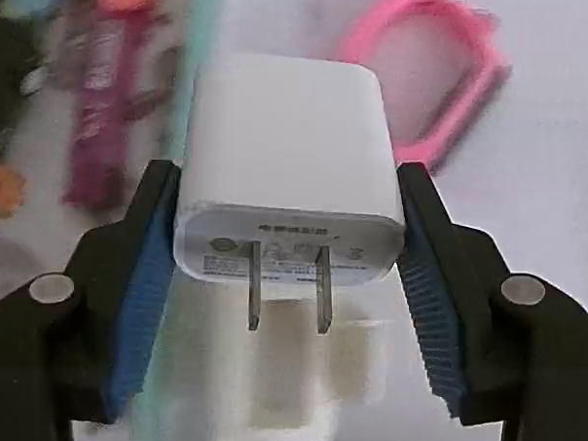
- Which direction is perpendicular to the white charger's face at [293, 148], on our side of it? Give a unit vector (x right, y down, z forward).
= [0.12, -0.46, -0.88]
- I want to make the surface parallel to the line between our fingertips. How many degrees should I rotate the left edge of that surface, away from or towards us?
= turn it away from us by 6°
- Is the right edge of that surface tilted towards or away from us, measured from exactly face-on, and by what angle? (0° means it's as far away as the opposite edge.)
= away by 8°
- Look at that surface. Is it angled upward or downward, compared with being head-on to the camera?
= up
